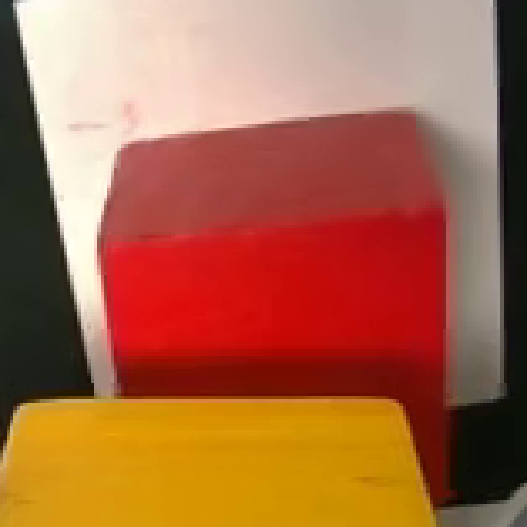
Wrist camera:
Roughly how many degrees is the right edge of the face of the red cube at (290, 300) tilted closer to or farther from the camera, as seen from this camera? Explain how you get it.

Normal (right, down, forward): (0.02, 0.36, -0.93)
Result: farther by 3 deg

